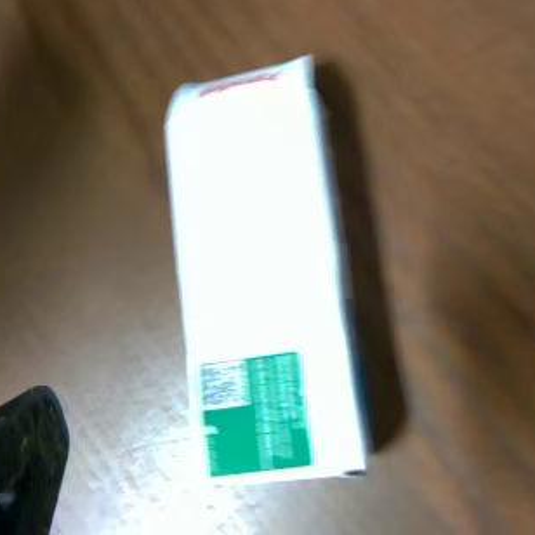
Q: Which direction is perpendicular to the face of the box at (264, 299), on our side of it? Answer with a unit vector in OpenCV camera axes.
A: x=-0.33, y=-0.11, z=-0.94
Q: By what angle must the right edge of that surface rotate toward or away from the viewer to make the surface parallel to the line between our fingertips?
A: turn it away from the viewer by 13°
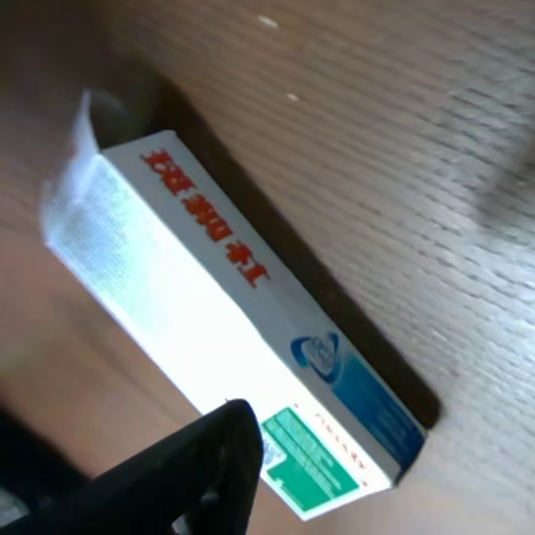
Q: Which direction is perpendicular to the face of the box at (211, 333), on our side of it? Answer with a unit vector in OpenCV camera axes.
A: x=-0.69, y=0.43, z=-0.59
